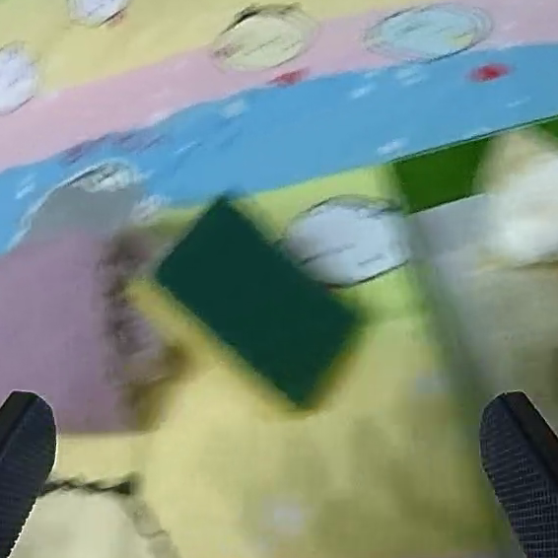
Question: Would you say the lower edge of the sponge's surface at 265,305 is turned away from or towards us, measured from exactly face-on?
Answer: towards us

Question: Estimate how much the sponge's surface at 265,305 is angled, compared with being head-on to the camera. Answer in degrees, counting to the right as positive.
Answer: 27

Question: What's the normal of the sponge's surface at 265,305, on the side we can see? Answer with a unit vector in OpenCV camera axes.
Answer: (0.46, -0.24, -0.85)

